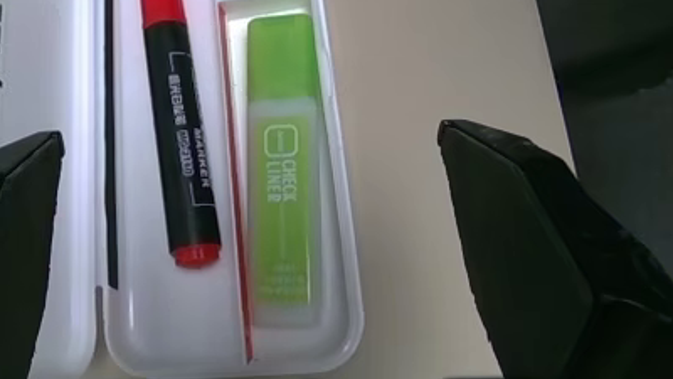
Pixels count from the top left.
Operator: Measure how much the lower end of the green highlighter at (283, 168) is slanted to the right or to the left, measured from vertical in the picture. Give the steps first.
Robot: Ends: lower (282, 326); upper (283, 14)
Result: 0°
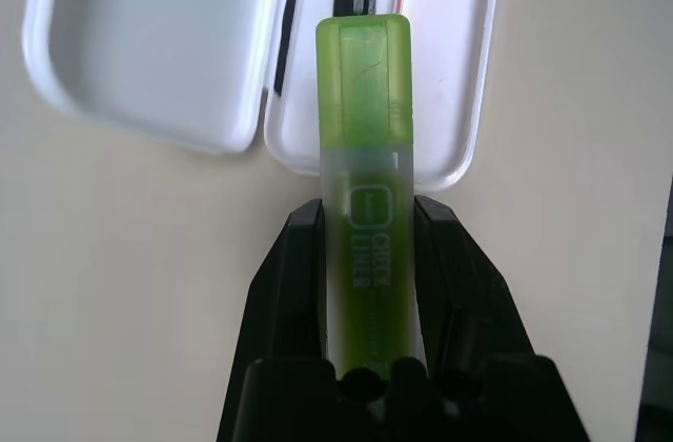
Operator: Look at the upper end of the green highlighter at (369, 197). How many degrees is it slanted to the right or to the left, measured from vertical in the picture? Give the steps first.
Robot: Ends: upper (360, 16); lower (378, 378)
Result: 3° to the left
